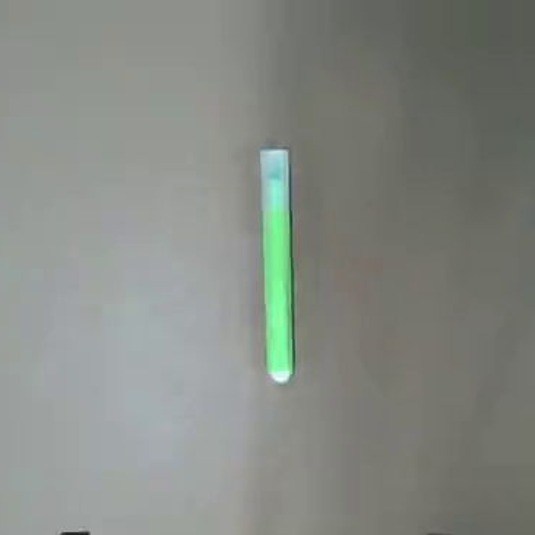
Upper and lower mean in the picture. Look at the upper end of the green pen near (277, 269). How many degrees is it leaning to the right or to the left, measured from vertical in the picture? 2 deg left
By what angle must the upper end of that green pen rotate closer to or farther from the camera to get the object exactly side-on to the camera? Turn it 7 deg farther from the camera
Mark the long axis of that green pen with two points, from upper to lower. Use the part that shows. (273, 149) and (281, 383)
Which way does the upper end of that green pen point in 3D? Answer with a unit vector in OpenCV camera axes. (-0.04, -0.99, -0.12)
